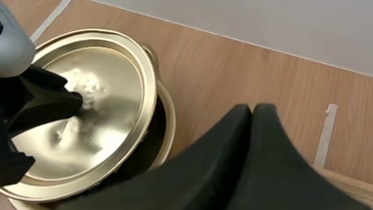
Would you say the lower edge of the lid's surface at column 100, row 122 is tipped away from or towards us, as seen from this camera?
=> towards us
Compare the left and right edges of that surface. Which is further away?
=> the left edge
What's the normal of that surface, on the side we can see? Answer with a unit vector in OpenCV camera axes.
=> [-0.33, -0.25, -0.91]
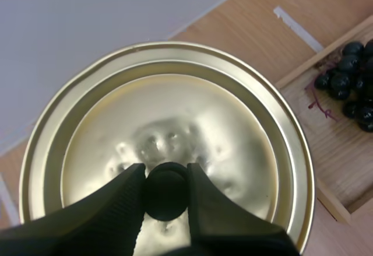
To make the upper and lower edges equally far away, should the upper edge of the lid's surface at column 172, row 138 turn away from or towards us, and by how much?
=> 0°
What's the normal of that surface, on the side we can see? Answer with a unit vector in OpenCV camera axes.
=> [-0.03, -0.05, -1.00]
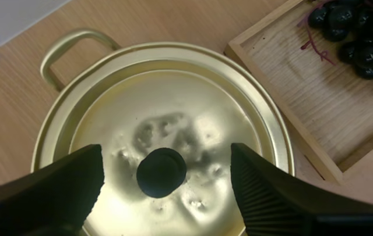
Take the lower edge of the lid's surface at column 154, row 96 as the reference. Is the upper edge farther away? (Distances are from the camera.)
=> yes
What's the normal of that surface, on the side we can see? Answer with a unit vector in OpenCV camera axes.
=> [-0.02, -0.13, -0.99]
